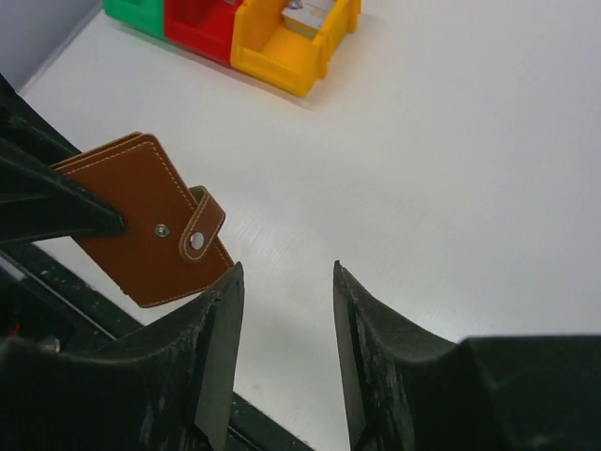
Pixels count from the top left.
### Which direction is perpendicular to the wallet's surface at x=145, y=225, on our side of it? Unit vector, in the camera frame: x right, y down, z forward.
(0.07, 0.54, -0.84)

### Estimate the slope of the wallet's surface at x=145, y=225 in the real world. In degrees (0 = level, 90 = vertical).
52°

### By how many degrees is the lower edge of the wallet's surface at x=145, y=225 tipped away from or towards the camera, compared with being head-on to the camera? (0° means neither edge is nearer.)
Away from the camera by 34°

